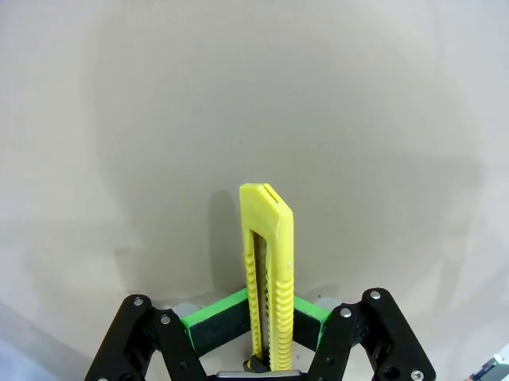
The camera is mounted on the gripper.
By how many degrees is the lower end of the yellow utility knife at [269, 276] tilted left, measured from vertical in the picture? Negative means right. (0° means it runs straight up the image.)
-2

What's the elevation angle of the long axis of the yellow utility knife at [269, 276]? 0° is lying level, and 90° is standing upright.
2 degrees

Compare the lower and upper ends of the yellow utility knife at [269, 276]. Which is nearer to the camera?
upper

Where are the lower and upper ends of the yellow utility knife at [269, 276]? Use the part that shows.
[272, 370] and [266, 182]

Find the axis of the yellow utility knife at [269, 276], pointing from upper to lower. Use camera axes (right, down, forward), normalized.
[0.05, 0.92, 0.39]

